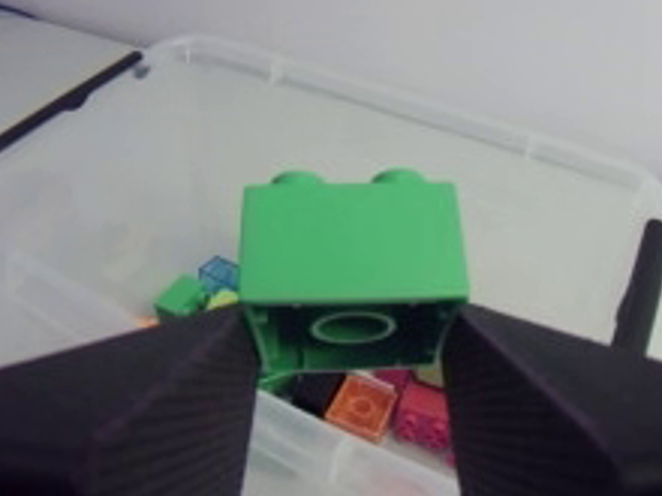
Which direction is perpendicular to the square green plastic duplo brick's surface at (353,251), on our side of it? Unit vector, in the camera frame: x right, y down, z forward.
x=-0.06, y=-0.48, z=-0.88
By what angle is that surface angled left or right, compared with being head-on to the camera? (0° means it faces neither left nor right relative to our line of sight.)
2 deg left.
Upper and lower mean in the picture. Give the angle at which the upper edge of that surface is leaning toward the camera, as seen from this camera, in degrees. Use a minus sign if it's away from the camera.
-28
